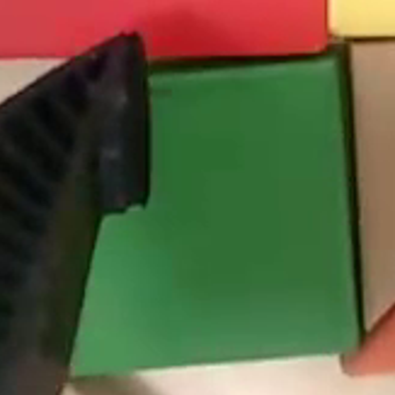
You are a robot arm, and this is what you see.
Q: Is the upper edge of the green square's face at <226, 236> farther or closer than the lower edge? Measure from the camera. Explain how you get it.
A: Normal (right, down, forward): [-0.10, 0.37, -0.93]
Result: closer
